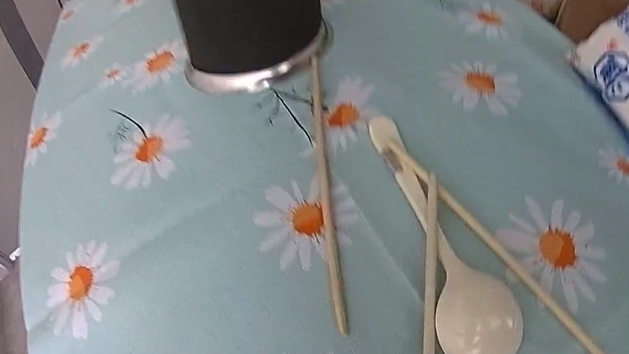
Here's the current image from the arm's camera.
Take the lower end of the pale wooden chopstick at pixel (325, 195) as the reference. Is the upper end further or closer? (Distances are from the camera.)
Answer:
Further
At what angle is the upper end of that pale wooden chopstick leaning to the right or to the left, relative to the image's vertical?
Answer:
To the left by 6 degrees
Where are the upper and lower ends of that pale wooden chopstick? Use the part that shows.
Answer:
(315, 55) and (343, 334)
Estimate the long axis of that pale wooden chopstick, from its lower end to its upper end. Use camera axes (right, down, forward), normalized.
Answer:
(-0.07, -0.81, 0.58)
